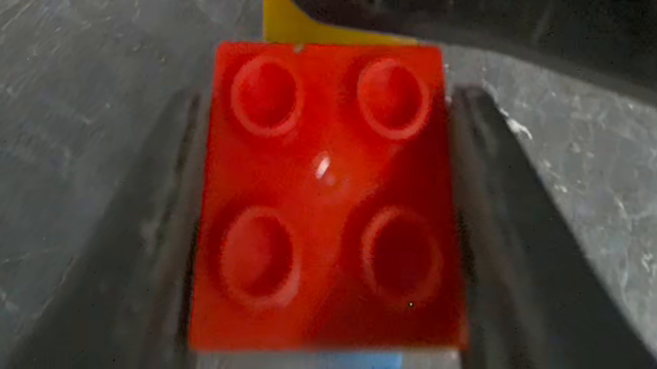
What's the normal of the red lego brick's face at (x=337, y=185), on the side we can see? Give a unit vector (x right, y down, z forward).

[0.03, -0.11, -0.99]

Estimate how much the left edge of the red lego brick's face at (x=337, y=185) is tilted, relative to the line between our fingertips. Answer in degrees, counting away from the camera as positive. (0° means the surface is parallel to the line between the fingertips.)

-2

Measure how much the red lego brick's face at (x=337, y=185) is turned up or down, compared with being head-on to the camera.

Up by 7°

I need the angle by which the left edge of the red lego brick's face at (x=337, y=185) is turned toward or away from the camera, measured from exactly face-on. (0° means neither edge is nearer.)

Toward the camera by 2°

